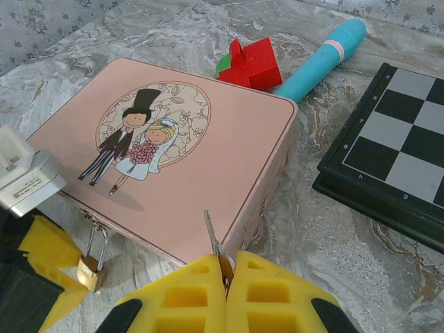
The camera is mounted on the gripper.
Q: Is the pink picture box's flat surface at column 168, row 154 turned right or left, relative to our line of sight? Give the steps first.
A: Normal (right, down, forward): x=-0.15, y=-0.53, z=-0.83
Result: left
